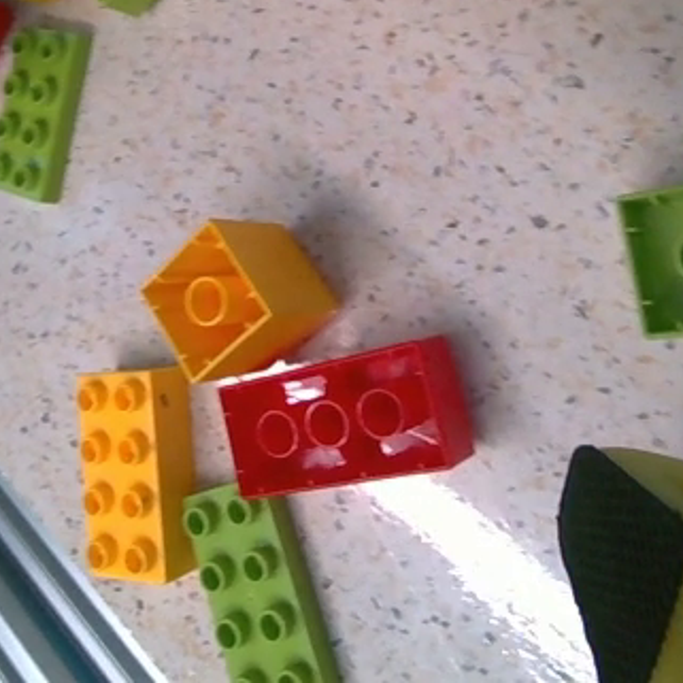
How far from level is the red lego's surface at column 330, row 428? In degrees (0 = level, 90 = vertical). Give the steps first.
Normal (right, down, forward): x=-0.43, y=0.01, z=-0.90
Up: x=-0.46, y=0.08, z=-0.89
Result: 5°
